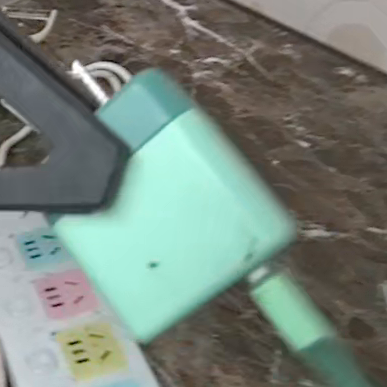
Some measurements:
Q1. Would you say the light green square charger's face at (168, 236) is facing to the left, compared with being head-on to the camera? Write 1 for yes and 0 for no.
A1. 1

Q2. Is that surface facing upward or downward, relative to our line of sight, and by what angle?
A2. 9° downward

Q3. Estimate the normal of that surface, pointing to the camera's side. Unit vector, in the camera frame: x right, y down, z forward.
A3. [-0.13, 0.11, -0.99]

